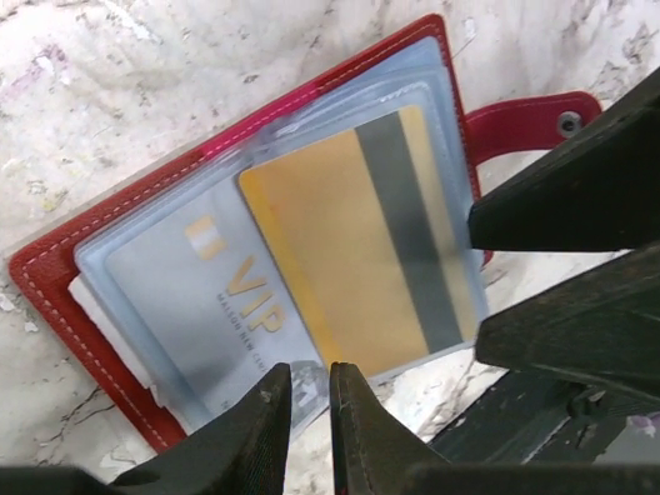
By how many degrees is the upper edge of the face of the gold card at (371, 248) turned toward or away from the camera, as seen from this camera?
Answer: 24° toward
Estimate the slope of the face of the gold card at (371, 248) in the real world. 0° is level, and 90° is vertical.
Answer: 32°
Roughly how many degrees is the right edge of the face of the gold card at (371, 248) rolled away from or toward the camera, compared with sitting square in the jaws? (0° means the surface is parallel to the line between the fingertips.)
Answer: 6° away
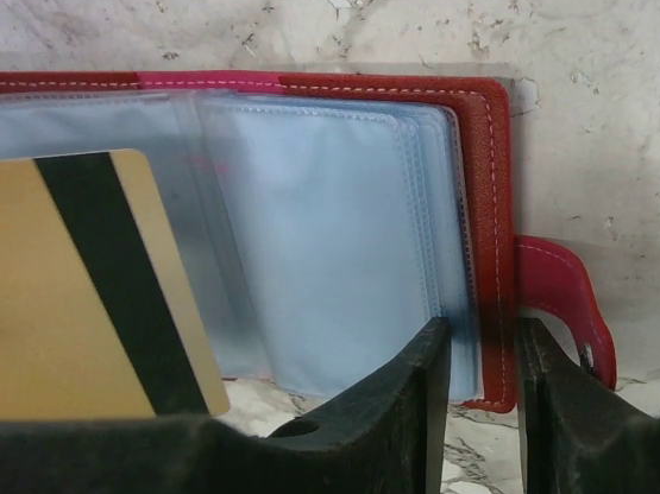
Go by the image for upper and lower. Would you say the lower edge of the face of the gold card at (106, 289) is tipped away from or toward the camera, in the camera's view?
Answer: Away
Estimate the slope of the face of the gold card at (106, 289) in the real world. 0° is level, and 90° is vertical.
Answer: 57°
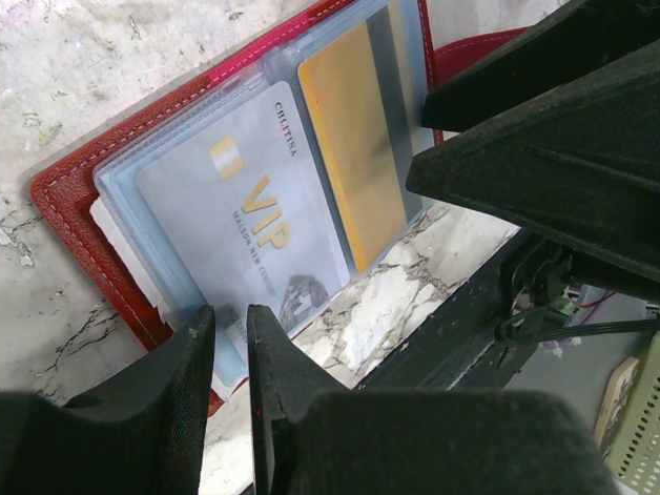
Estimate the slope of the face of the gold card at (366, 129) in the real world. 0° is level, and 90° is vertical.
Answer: 1°
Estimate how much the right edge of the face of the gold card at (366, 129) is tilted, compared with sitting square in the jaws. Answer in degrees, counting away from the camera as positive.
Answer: 37
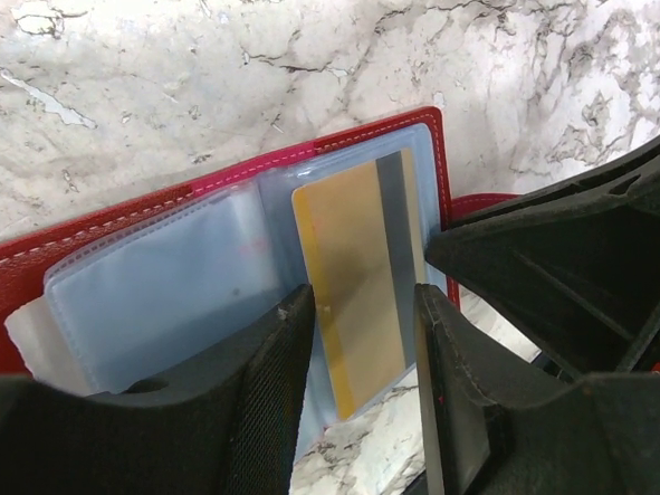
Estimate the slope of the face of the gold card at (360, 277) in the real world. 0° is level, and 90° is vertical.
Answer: 5°
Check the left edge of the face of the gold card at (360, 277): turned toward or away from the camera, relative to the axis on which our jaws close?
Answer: Toward
